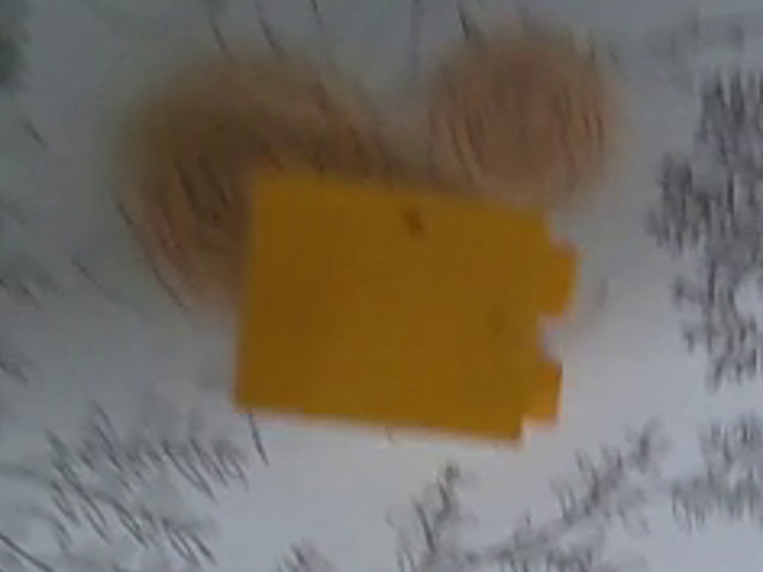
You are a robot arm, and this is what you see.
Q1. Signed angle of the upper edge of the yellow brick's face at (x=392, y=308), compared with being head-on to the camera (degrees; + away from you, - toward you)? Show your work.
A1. Normal (right, down, forward): [-0.09, -0.09, -0.99]
Result: 4

